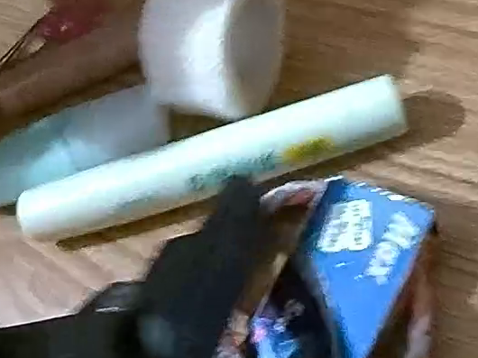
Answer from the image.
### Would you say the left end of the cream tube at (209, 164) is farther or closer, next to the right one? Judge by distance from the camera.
Farther

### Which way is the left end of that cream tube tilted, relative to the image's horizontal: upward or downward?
Down

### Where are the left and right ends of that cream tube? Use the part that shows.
(19, 224) and (401, 98)

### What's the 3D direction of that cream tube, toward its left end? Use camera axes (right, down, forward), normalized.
[-0.93, 0.31, 0.20]

